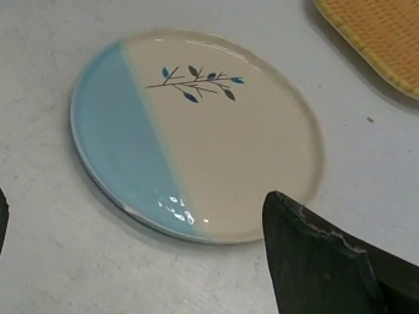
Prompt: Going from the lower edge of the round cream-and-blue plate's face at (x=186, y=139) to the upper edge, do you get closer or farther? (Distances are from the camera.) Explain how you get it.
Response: Normal (right, down, forward): (0.31, -0.55, -0.78)
Result: Farther.

